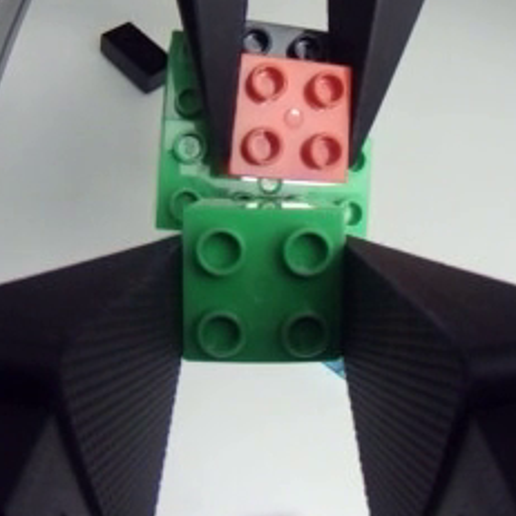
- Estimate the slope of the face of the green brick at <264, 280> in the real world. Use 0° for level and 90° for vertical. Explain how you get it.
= Normal (right, down, forward): x=0.04, y=0.14, z=-0.99
Up: x=0.26, y=-0.43, z=-0.86
Result: 37°.
